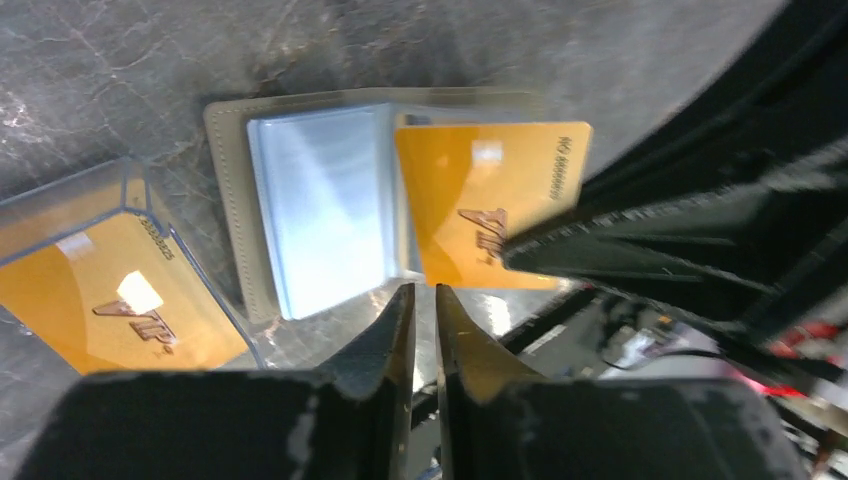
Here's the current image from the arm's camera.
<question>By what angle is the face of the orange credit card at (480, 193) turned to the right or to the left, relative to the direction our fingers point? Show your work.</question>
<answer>Normal (right, down, forward): [-0.09, 0.72, -0.69]
Fingers: [0.01, -0.77, 0.64]
Result: 5° to the left</answer>
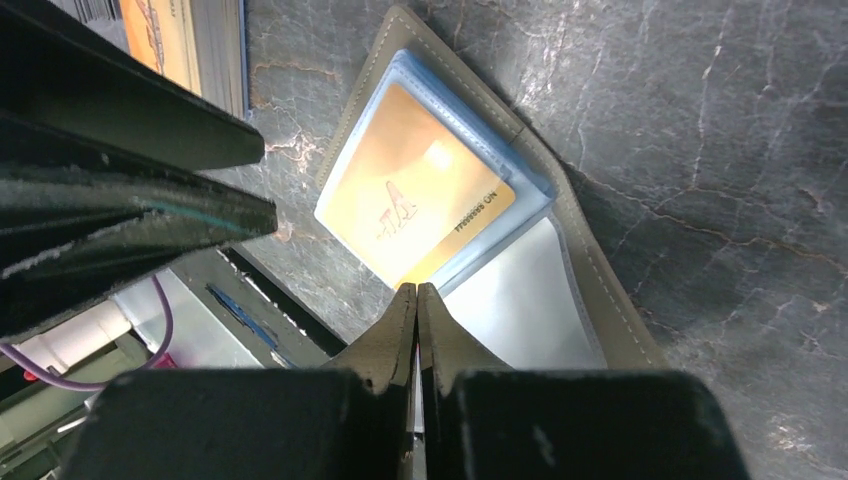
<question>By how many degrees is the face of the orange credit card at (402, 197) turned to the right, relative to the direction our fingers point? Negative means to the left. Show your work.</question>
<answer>Normal (right, down, forward): [-0.54, 0.52, -0.66]
Fingers: [0.00, -0.77, 0.64]
Result: -34</answer>
